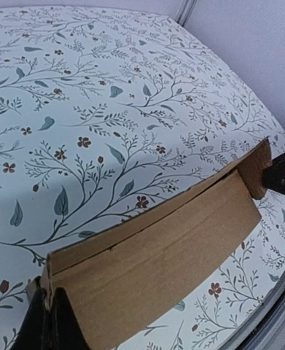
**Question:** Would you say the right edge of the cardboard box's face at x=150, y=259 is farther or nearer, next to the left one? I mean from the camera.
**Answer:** Farther

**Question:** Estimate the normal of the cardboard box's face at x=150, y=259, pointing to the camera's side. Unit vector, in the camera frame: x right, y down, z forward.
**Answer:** (0.52, -0.35, -0.78)

